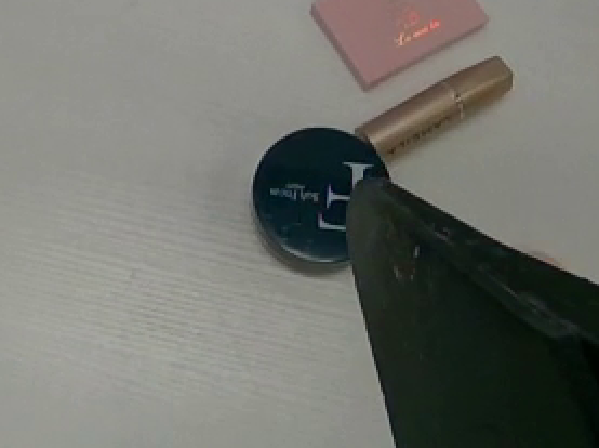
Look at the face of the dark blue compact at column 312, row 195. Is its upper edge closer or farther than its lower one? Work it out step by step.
Normal (right, down, forward): x=0.10, y=-0.20, z=-0.97
Result: Farther
